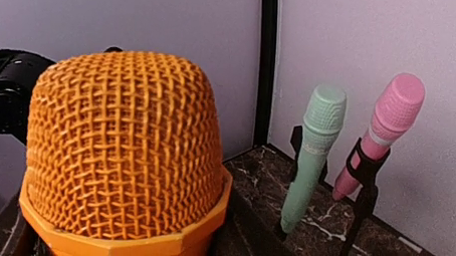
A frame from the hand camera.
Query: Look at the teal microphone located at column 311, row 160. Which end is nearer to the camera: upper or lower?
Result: upper
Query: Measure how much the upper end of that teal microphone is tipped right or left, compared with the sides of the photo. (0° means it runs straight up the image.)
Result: right by 18 deg
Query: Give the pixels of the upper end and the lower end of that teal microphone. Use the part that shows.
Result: column 332, row 86 and column 284, row 232
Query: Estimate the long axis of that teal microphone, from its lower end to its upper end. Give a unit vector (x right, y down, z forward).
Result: [0.07, -0.76, -0.65]
